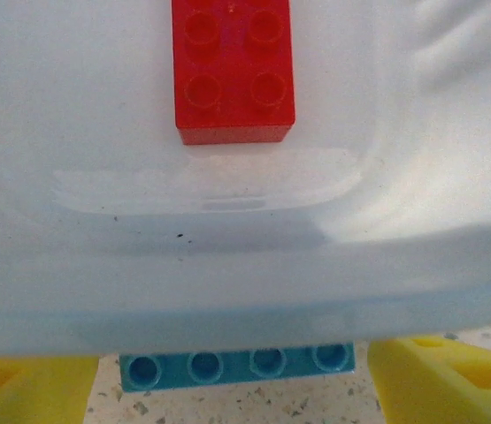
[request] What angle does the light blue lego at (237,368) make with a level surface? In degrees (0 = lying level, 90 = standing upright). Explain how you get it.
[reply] Ends: right (356,358); left (119,377)
Axis, left to right (right, down, forward): (0.99, -0.06, 0.11)
Up: (0.05, -0.03, -1.00)
Result: 3°.
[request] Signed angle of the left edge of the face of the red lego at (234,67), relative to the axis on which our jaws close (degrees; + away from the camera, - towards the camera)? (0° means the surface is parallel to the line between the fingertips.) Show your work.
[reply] Normal (right, down, forward): (0.05, -0.01, -1.00)
Line between the fingertips: (1.00, -0.01, 0.04)
Result: -1
